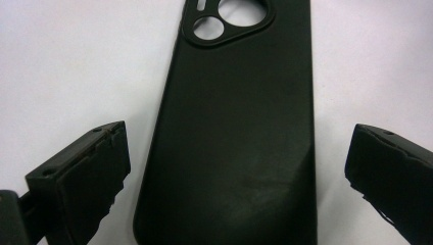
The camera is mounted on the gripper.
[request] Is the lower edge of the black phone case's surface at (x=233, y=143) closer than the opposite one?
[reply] yep
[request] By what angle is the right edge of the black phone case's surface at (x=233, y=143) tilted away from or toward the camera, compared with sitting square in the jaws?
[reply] 1° away
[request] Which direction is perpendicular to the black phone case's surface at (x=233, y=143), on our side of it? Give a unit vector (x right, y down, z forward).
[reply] (0.02, -0.32, -0.95)
